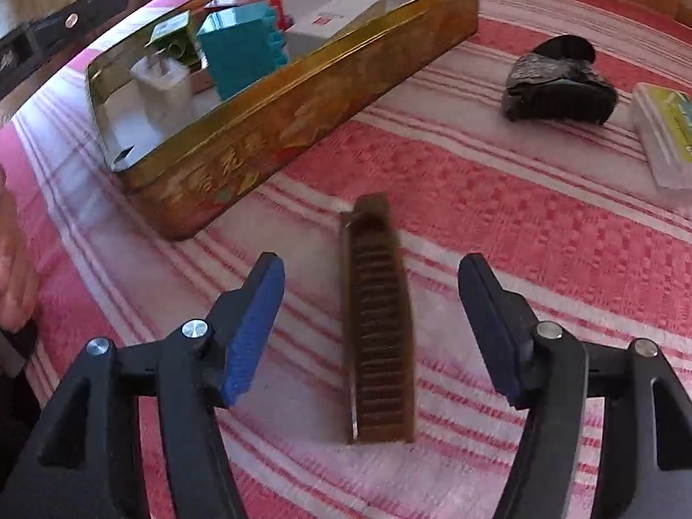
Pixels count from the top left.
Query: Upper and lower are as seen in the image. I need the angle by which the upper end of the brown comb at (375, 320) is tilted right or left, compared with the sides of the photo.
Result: left by 5°
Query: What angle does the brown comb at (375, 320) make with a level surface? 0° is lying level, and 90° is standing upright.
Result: 9°
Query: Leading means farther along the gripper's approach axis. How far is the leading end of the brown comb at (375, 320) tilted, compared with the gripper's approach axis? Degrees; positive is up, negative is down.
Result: 42
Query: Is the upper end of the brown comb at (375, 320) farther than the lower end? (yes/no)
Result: yes
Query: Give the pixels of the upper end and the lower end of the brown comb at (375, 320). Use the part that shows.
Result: (364, 194) and (387, 443)
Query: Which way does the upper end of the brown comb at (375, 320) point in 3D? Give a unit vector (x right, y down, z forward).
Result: x=-0.05, y=-0.95, z=0.31
